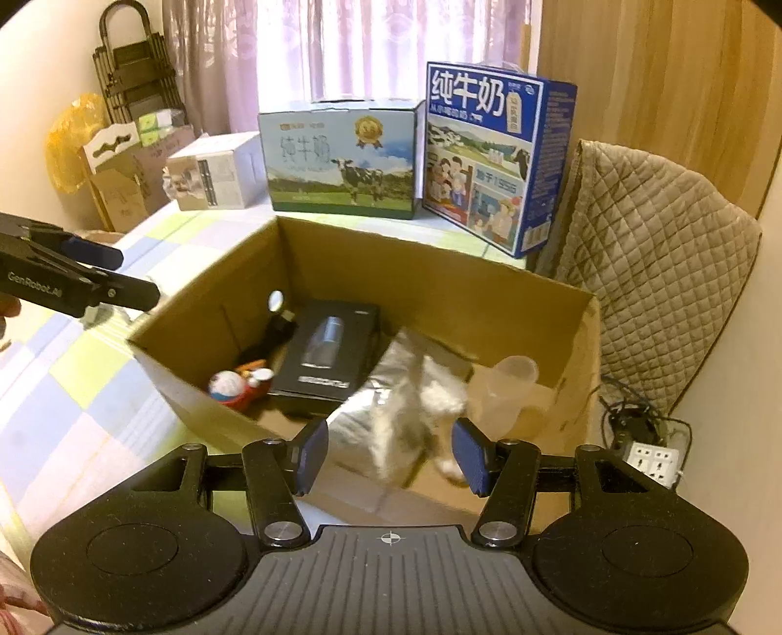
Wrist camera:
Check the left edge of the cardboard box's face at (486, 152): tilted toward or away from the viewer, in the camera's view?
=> away
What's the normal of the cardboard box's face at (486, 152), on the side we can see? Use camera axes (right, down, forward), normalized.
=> x=-0.78, y=0.40, z=-0.47
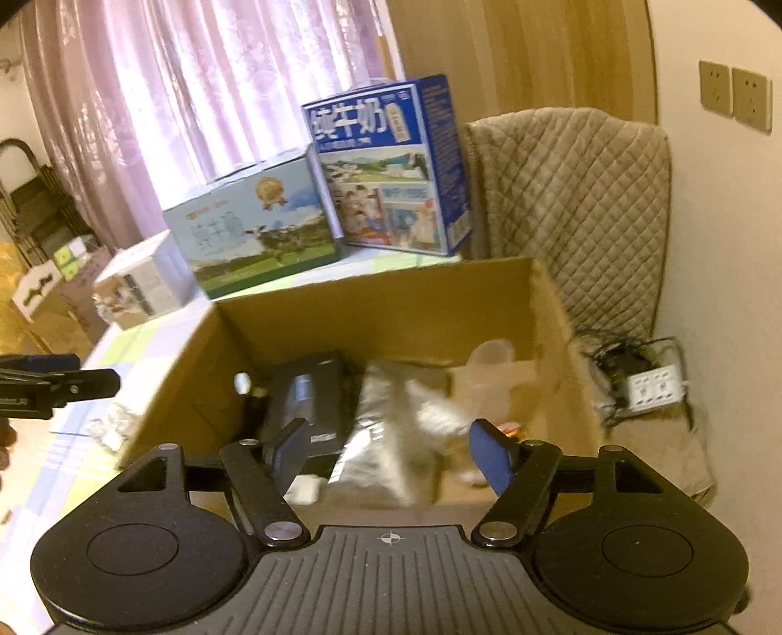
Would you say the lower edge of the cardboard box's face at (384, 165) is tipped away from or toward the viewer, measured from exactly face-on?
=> away
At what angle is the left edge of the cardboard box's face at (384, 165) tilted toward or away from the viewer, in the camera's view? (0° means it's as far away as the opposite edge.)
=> 35 deg away
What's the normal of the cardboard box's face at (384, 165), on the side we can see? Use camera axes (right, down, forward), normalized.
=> x=-0.53, y=0.60, z=-0.60
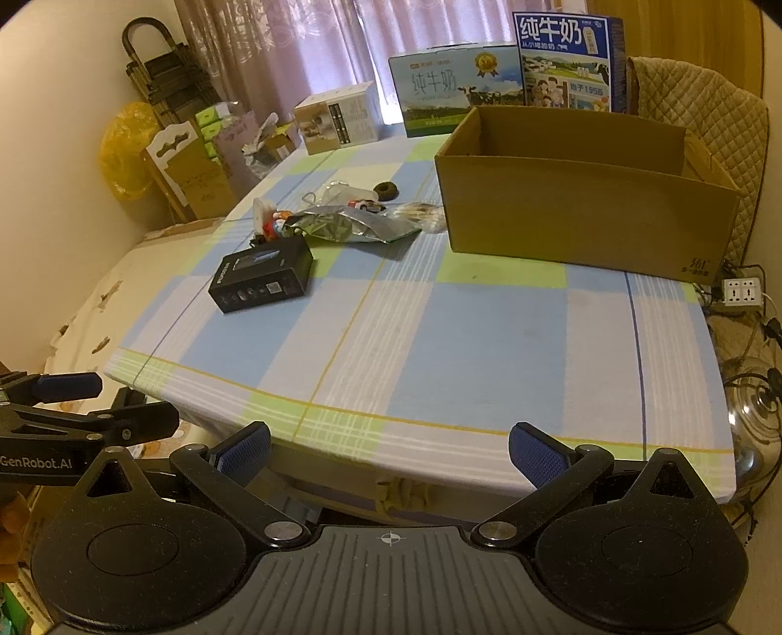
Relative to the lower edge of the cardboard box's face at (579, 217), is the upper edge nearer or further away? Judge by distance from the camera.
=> nearer
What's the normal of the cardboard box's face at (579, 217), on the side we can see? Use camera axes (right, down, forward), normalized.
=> x=-0.39, y=0.69, z=-0.61
